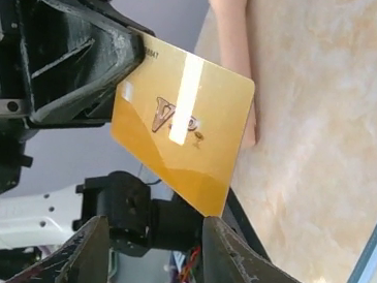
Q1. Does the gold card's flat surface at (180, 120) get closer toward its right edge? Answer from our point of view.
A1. yes

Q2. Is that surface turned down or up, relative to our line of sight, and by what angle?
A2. up by 2 degrees

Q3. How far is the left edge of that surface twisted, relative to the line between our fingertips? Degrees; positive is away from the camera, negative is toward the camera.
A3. 54

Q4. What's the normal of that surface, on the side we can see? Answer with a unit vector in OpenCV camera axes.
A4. (-0.78, 0.00, -0.63)

